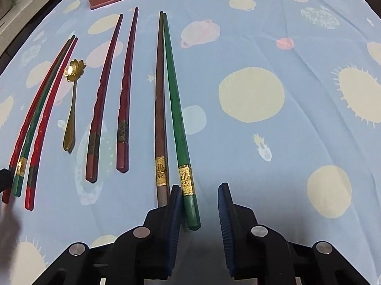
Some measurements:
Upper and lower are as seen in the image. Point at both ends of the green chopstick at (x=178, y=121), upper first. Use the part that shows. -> (x=164, y=13) and (x=195, y=230)
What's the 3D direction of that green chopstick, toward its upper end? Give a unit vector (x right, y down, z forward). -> [-0.15, -0.87, 0.47]
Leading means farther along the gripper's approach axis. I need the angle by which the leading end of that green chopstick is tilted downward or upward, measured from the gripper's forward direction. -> 46° up.
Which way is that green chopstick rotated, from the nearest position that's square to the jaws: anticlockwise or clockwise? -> Anticlockwise.
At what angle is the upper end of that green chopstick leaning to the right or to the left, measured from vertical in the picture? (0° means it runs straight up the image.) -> 8° left.
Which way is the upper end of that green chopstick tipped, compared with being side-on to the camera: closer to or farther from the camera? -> Farther.
